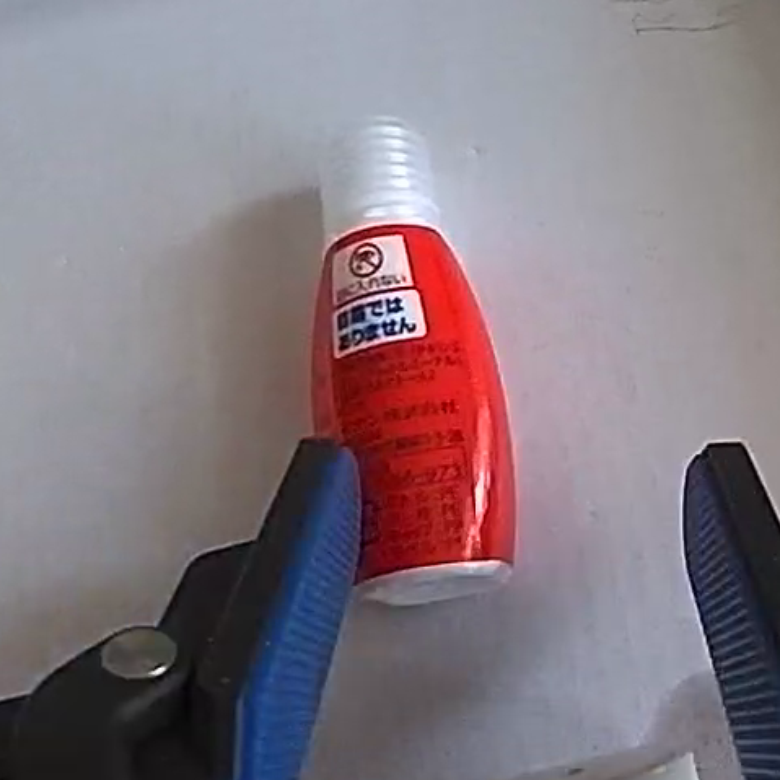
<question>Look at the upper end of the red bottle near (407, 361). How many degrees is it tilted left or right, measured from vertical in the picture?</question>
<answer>11 deg left</answer>
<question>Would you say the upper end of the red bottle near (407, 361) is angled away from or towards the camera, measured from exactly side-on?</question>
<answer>away</answer>
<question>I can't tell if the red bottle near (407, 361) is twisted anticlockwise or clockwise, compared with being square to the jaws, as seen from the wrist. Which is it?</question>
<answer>anticlockwise</answer>
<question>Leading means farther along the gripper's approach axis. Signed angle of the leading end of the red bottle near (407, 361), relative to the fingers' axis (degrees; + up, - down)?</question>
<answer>44</answer>
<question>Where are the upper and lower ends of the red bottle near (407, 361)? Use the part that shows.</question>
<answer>(362, 123) and (456, 597)</answer>
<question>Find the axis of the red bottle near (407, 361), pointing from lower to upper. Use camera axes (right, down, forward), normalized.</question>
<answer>[-0.17, -0.92, 0.36]</answer>
